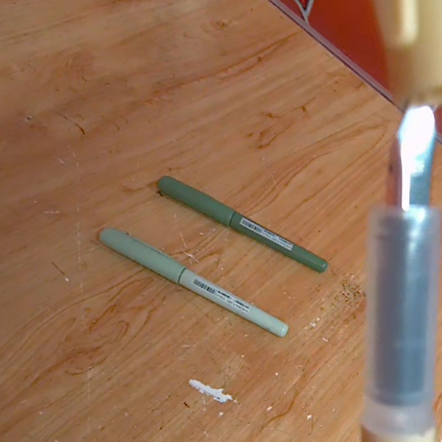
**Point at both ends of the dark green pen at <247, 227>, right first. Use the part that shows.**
<326, 268> and <158, 180>

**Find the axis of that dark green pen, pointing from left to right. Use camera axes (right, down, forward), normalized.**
(0.89, 0.41, -0.21)

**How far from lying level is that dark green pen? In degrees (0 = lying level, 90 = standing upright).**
1°

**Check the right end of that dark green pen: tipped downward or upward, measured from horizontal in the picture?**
Down

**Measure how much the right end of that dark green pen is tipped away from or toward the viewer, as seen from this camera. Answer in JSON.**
{"direction": "toward", "degrees": 10}

